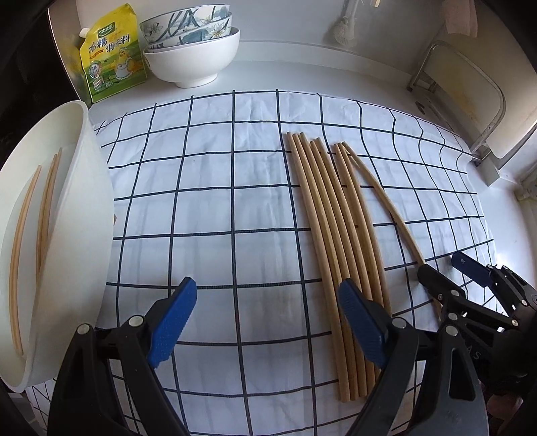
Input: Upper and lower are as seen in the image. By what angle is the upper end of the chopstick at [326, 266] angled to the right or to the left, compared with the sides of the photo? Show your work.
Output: Ends: upper [292, 131]; lower [343, 402]
Result: 11° to the left
